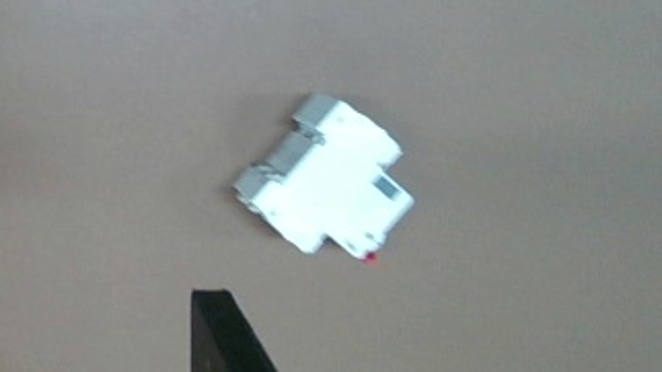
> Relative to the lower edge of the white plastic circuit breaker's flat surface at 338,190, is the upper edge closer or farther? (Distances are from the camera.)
closer
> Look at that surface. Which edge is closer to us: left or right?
the left edge
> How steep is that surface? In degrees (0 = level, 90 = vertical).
0 degrees
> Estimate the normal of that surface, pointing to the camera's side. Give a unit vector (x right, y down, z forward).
(0.39, 0.25, -0.89)
